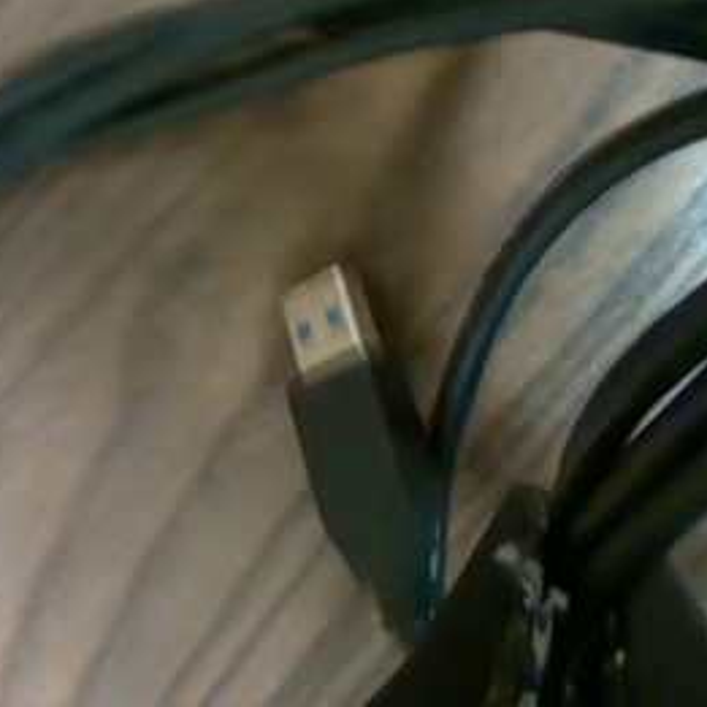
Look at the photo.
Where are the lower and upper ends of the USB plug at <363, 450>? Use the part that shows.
<420, 639> and <311, 273>
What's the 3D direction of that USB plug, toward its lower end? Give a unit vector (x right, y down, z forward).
[0.28, 0.93, 0.23]
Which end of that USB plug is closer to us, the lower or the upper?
The upper end.
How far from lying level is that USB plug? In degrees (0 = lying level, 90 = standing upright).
10 deg.
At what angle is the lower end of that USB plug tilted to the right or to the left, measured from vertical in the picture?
To the right by 17 deg.
